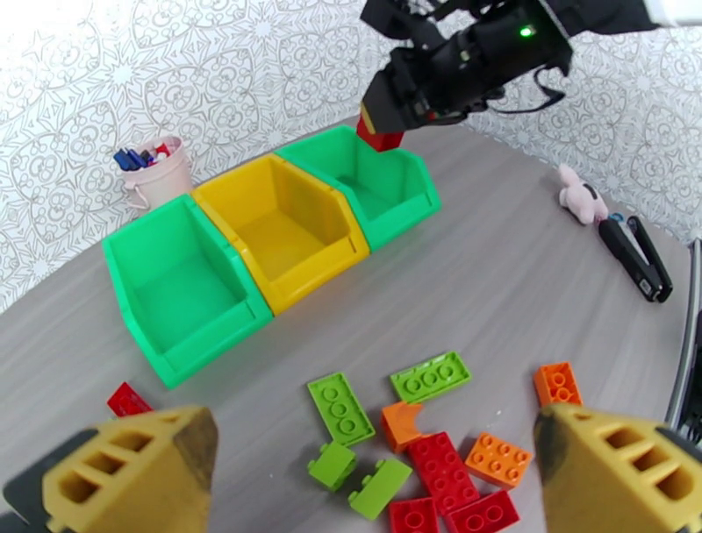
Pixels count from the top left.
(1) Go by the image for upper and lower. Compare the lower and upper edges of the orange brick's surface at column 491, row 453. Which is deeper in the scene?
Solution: Upper.
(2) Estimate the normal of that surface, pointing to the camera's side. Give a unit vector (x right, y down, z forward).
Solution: (-0.04, -0.70, -0.72)
